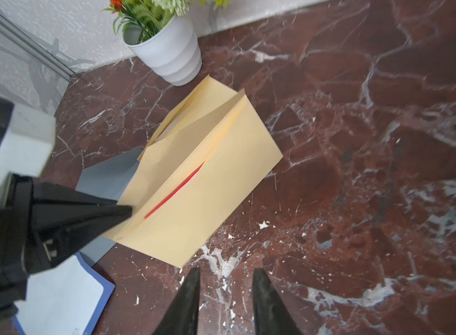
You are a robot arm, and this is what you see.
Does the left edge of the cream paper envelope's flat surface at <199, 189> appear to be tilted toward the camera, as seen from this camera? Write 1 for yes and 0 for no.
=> 1
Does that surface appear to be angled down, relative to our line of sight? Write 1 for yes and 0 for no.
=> 1
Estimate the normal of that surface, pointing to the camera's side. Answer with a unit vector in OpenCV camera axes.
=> [0.49, 0.48, -0.73]
